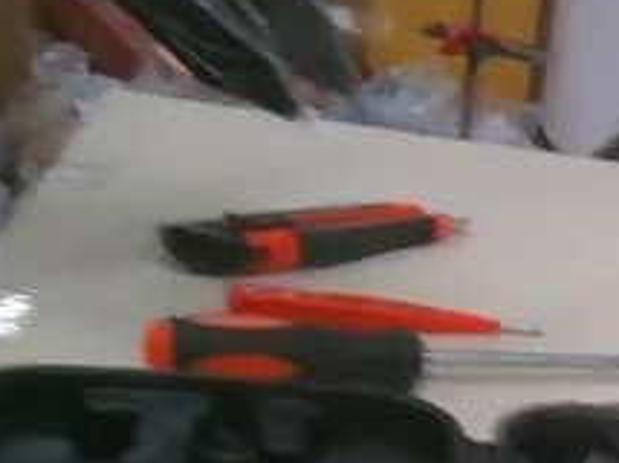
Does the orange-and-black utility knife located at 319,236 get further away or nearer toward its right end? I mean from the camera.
further away
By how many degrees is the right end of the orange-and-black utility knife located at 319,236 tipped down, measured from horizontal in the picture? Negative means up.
-7
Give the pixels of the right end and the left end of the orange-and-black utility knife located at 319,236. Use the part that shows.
464,219 and 165,255
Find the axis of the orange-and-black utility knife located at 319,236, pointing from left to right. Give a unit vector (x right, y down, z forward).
[0.82, -0.13, 0.56]
